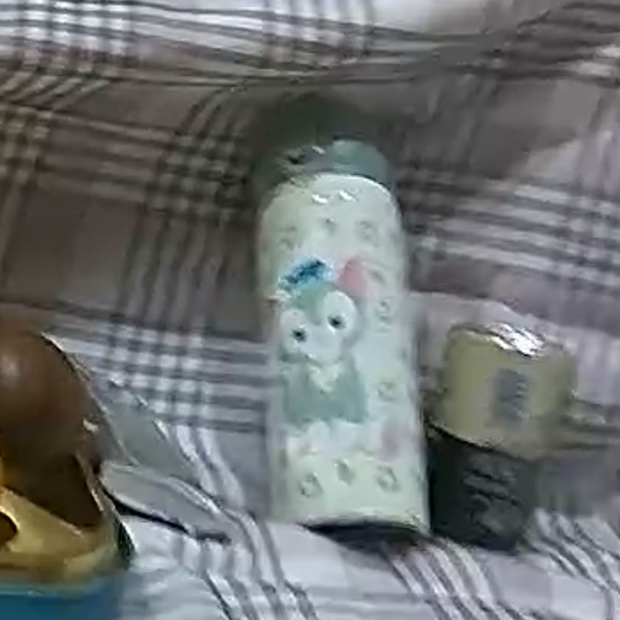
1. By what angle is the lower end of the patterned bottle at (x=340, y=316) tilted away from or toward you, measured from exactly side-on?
Toward by 25°
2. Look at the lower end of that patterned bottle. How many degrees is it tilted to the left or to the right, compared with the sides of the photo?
Right by 5°
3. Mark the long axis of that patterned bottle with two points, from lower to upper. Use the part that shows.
(x=354, y=535) and (x=318, y=98)
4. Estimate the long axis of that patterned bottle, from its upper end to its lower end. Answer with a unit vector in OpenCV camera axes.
(0.05, 0.91, -0.41)
